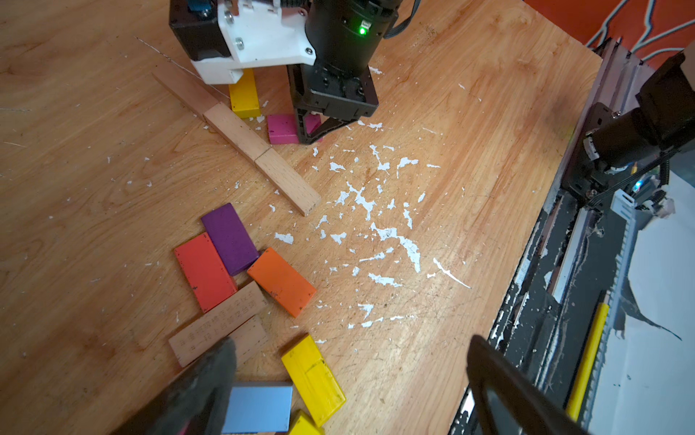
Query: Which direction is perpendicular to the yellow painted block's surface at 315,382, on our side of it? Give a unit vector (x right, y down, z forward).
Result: x=0.15, y=-0.32, z=-0.94
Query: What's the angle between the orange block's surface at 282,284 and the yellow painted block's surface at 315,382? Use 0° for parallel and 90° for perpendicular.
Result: 1°.
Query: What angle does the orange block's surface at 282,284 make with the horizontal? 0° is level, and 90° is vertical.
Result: 1°.
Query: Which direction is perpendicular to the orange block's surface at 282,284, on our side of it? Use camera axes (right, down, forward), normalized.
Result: x=0.16, y=-0.33, z=-0.93
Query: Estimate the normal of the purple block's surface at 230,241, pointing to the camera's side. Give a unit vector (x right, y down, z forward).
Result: x=0.17, y=-0.30, z=-0.94
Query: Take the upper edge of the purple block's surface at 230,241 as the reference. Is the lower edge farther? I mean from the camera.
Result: No.
